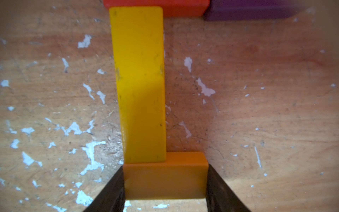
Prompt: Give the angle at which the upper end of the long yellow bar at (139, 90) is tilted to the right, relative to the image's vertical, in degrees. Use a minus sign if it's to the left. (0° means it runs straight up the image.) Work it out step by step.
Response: Ends: upper (132, 4); lower (146, 164)
Result: -5

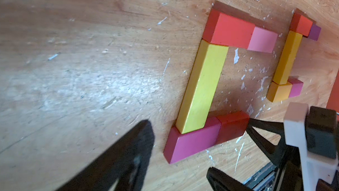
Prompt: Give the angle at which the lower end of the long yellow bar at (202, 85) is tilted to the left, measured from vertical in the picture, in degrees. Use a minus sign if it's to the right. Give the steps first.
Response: Ends: lower (187, 135); upper (215, 42)
Result: 17

